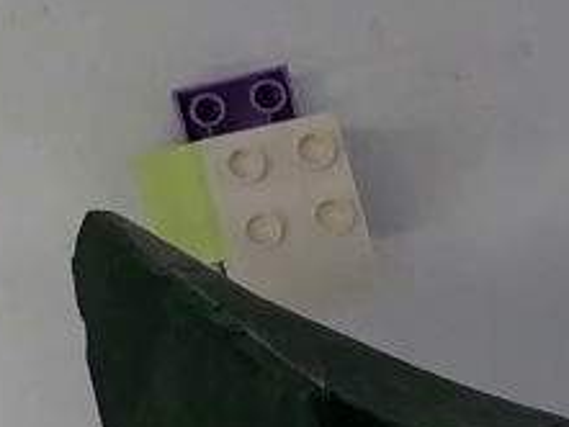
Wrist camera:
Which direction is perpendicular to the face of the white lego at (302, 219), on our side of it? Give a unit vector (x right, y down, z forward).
x=-0.07, y=0.10, z=-0.99
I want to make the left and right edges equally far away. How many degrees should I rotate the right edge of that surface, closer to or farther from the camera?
Turn it 3° farther from the camera
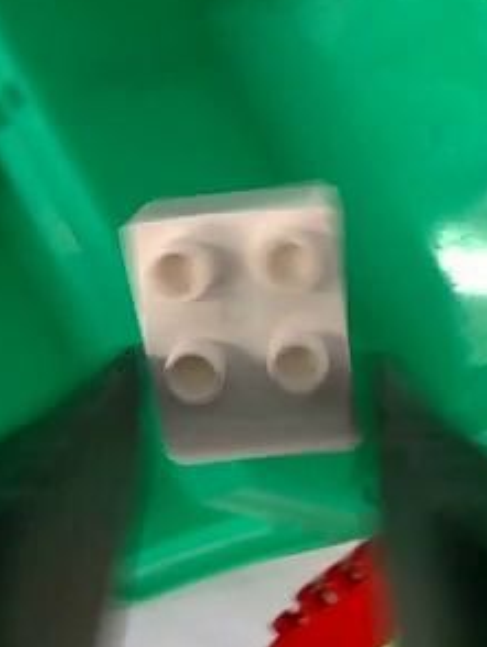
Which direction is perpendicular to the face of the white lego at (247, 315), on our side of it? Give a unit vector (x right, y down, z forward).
x=-0.11, y=0.31, z=-0.94
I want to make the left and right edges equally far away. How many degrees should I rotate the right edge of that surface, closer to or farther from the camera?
Turn it 7° farther from the camera
